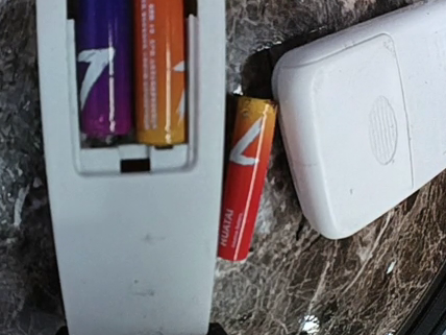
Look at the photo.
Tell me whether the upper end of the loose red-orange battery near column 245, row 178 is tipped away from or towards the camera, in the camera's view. Towards the camera
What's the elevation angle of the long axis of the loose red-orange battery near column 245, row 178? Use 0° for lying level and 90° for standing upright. 1°
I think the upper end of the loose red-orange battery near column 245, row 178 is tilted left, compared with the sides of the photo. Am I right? No
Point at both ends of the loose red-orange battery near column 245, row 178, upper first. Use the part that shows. column 255, row 95 and column 231, row 261
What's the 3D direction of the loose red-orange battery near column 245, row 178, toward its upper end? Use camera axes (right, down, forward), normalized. (0.12, -0.96, -0.25)
